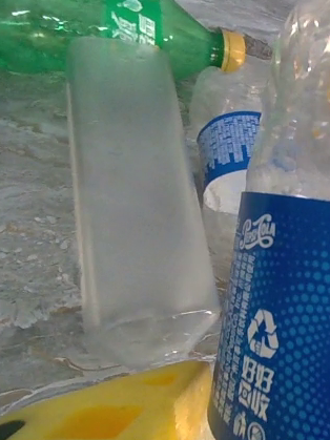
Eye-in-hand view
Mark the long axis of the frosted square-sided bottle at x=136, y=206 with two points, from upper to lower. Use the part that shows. x=109, y=38 and x=162, y=363
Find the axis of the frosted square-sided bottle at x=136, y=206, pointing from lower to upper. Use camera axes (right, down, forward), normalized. [-0.16, -0.88, 0.46]
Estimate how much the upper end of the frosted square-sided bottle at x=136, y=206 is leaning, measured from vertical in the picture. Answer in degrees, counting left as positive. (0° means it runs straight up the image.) 9
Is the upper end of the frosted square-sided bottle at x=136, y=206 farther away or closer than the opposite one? farther away
